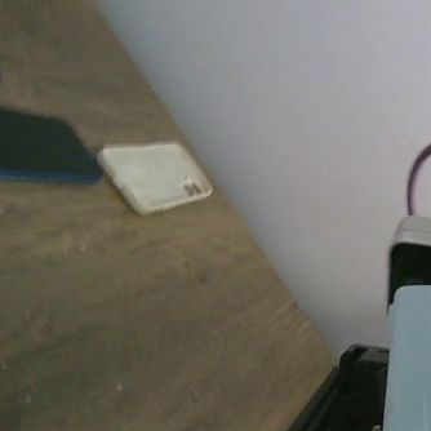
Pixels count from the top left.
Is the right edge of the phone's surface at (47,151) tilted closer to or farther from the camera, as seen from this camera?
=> Farther
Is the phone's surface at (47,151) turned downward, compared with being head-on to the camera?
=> No
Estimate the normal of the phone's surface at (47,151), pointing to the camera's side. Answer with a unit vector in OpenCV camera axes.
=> (0.67, -0.55, -0.50)
